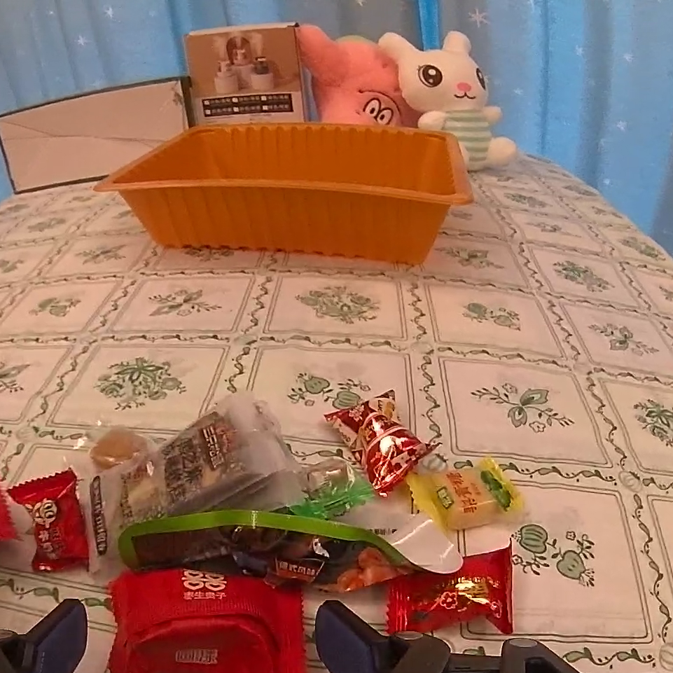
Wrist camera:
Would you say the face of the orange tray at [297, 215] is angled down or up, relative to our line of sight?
down
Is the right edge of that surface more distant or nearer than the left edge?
nearer
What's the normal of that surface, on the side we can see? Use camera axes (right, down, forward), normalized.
x=-0.18, y=0.80, z=-0.58
